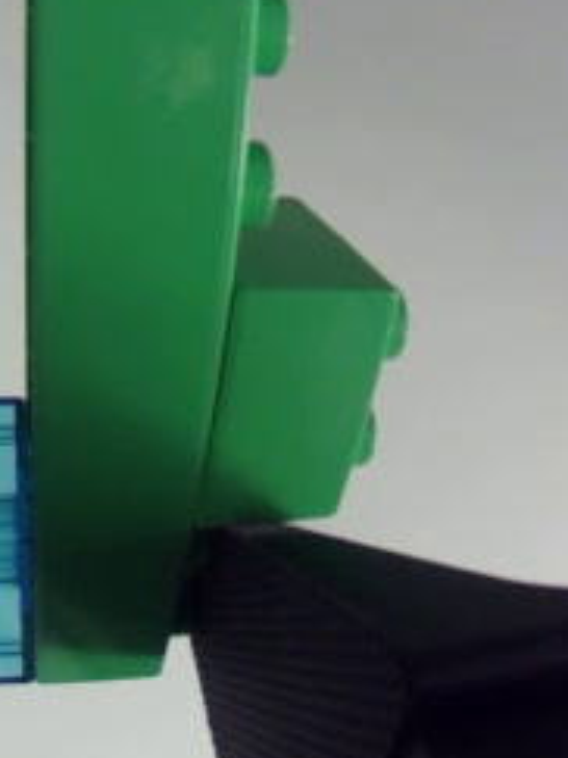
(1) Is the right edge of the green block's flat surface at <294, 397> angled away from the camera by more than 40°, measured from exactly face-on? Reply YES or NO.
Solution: NO
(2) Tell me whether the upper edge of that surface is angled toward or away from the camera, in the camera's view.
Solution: toward
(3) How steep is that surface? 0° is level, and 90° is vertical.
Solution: 69°
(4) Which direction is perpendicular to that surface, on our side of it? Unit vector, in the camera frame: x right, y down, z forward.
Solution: [0.28, 0.50, -0.81]
